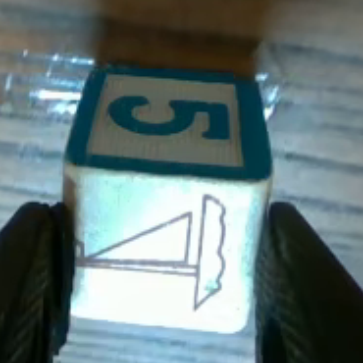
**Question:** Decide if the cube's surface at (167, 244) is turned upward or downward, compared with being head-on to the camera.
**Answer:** down

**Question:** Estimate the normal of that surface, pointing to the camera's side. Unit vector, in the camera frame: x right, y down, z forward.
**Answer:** [-0.01, 0.48, -0.88]

